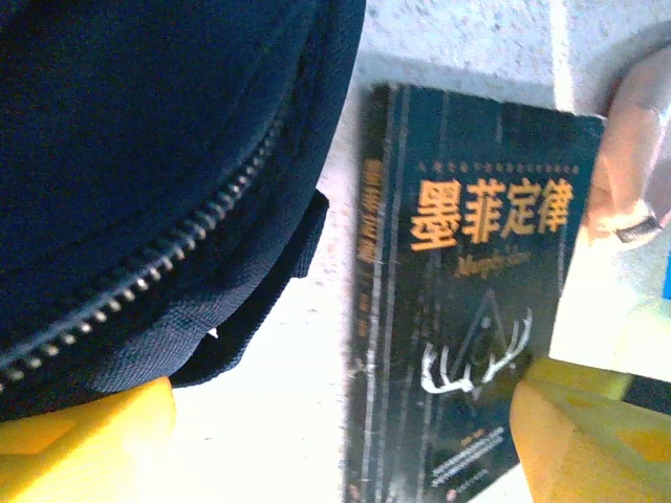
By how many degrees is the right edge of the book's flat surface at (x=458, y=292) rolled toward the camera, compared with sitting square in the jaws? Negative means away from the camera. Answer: -35
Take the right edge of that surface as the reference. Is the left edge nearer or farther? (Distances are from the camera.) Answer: nearer
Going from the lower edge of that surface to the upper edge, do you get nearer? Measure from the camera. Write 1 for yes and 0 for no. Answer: 1
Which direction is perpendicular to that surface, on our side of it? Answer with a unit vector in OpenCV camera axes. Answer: x=0.56, y=0.22, z=-0.80
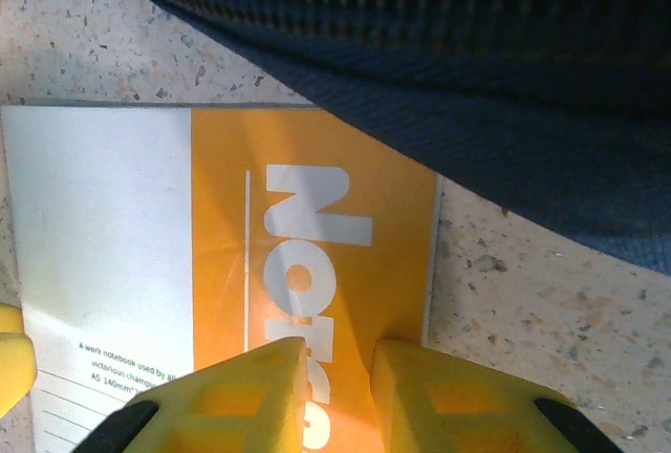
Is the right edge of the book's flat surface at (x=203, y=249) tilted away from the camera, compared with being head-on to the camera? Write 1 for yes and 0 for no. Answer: 0
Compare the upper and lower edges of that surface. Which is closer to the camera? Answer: the upper edge
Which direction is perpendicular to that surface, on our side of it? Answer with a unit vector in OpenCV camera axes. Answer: x=-0.40, y=0.18, z=-0.90
